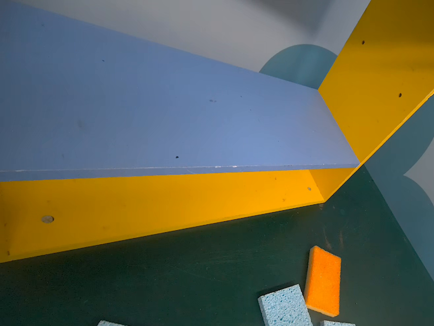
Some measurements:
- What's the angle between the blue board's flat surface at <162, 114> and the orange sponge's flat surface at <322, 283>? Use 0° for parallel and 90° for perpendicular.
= 2 deg.
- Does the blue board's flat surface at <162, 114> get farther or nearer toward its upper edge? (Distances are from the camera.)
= Farther.
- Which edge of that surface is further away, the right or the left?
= Right.
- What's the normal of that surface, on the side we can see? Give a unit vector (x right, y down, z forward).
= x=0.24, y=-0.63, z=-0.74
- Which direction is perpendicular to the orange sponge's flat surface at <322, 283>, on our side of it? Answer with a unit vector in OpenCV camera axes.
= x=0.21, y=-0.63, z=-0.75
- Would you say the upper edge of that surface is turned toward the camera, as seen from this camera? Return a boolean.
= False
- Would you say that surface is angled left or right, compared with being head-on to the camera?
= Right.
